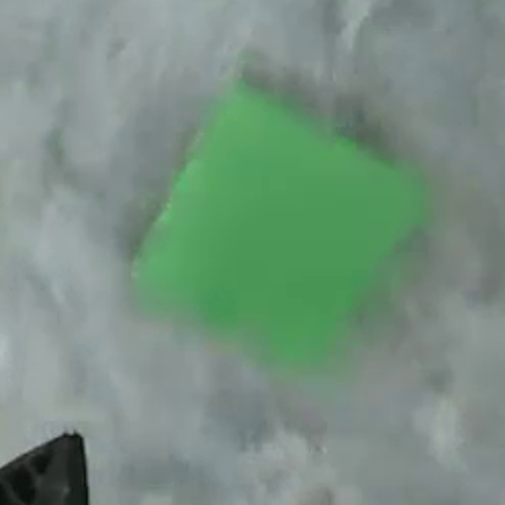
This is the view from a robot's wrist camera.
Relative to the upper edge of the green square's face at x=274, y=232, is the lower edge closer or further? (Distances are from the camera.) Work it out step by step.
Normal (right, down, forward): [0.08, 0.25, -0.96]
Result: Further.

